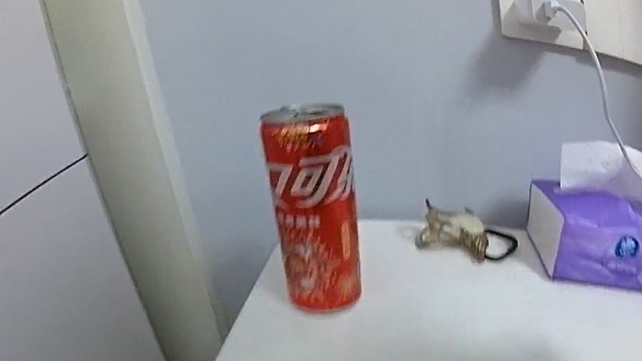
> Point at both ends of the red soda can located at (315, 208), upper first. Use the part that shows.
(299, 105) and (328, 313)
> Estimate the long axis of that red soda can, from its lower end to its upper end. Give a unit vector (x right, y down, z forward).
x=-0.12, y=-0.96, z=-0.27
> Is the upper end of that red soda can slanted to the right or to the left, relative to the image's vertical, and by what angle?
8 degrees left.
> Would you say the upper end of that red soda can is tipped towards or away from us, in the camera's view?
Towards.
